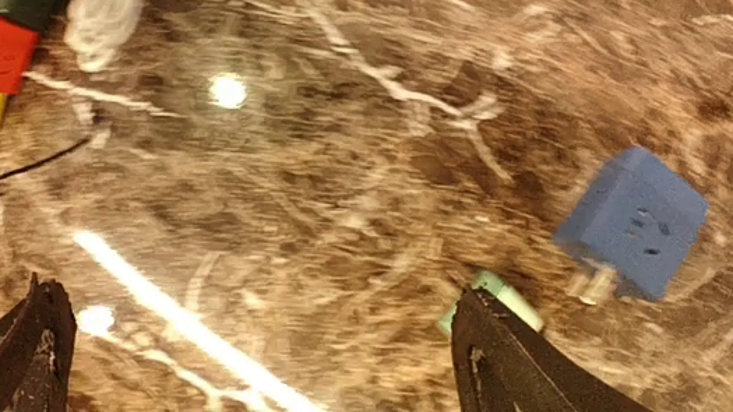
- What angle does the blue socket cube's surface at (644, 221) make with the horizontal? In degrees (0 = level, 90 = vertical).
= 1 degree
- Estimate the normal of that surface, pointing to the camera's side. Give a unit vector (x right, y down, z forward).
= [-0.09, -0.08, -0.99]
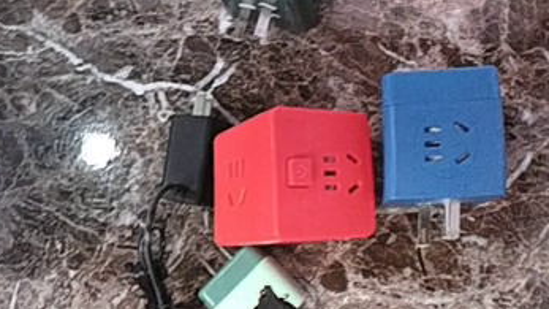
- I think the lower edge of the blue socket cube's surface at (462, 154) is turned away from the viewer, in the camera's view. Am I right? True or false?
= false
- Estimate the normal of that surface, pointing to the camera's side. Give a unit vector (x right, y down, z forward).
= [-0.17, -0.16, -0.97]
